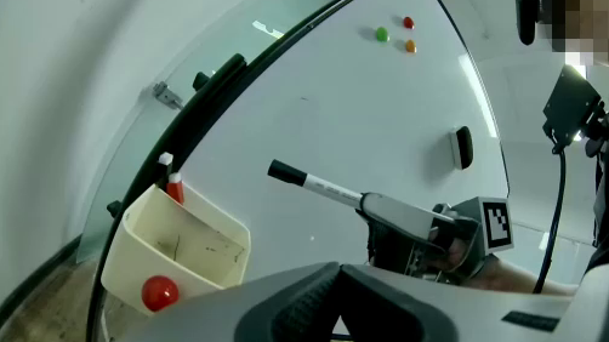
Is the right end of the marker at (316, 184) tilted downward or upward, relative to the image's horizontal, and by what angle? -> 22 degrees downward
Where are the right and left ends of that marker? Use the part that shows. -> (361, 202) and (270, 166)
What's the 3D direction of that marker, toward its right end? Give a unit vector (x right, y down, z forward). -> x=0.93, y=0.38, z=0.01
